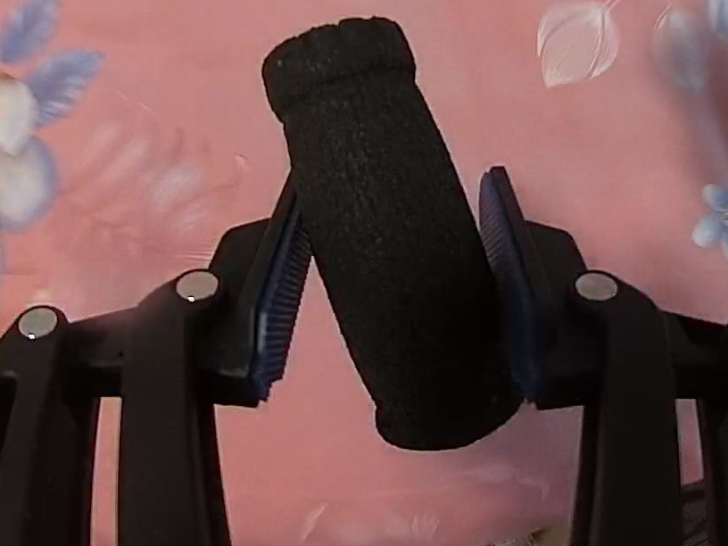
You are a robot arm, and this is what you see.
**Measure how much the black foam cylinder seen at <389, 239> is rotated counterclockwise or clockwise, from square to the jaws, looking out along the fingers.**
22° counterclockwise

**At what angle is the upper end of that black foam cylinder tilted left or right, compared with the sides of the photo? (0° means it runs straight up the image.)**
18° left

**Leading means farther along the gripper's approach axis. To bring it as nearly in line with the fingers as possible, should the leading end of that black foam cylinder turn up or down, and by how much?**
turn it 53° down

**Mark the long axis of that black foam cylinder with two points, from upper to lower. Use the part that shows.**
<323, 26> and <461, 446>

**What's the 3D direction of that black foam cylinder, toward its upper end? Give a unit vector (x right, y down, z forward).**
[-0.30, -0.96, -0.02]

